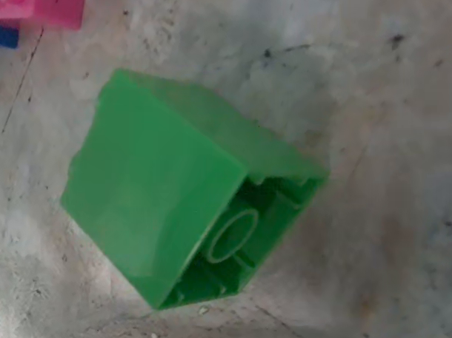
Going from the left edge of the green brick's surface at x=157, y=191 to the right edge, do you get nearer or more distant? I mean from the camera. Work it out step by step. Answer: Normal (right, down, forward): (-0.48, -0.07, -0.87)
Result: Nearer.
